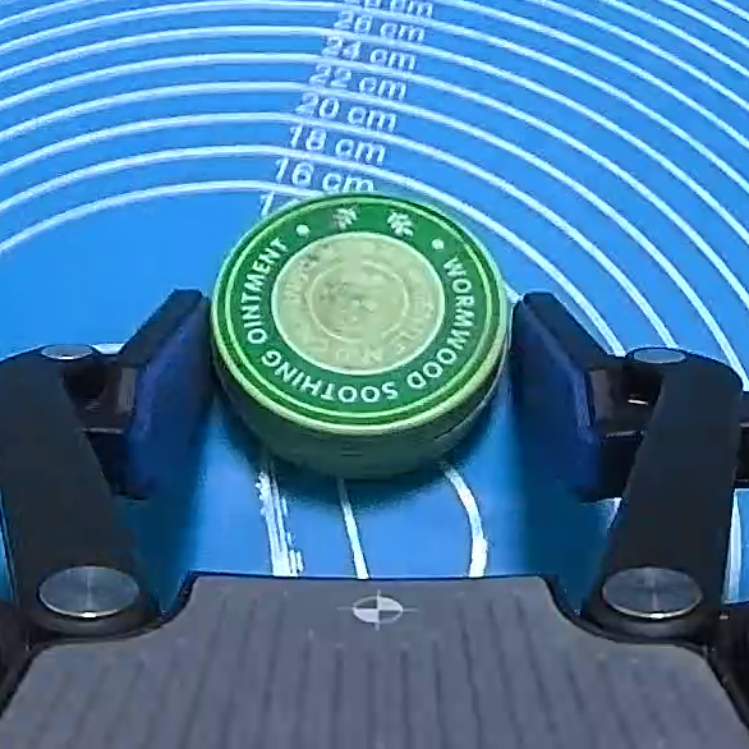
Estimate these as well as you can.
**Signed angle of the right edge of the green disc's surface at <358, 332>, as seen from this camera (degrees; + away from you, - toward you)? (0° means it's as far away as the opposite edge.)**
-3

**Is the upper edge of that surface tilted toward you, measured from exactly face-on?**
nope

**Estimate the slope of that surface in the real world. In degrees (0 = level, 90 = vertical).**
3 degrees

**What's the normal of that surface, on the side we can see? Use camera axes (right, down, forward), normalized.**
(-0.03, -0.43, -0.90)

